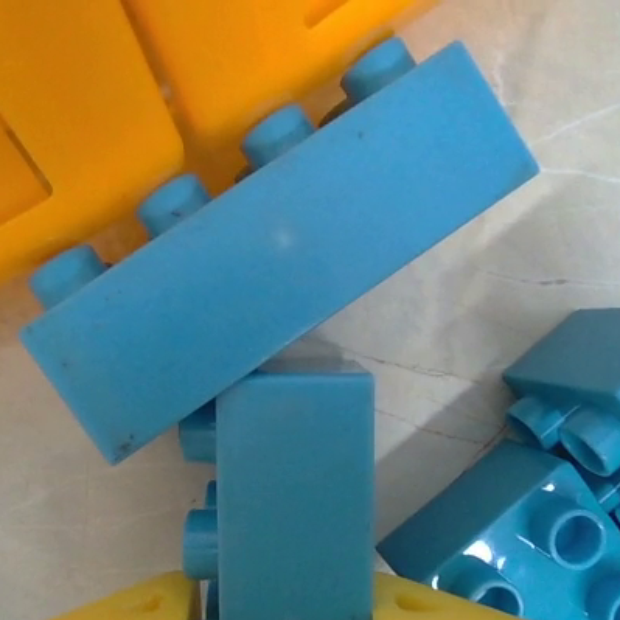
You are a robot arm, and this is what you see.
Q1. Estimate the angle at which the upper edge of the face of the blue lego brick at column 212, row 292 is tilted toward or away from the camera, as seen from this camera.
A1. Away from the camera by 4 deg.

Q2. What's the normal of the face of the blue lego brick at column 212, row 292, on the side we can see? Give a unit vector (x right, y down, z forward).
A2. [0.20, -0.04, -0.98]

